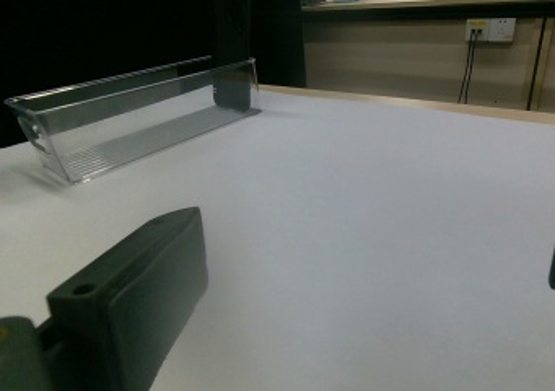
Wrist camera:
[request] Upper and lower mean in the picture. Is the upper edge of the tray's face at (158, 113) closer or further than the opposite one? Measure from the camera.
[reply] closer
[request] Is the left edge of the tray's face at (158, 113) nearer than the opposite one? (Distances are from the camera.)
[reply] yes
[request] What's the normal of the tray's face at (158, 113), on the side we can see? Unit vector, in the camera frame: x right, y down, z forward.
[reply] x=0.69, y=0.29, z=-0.66
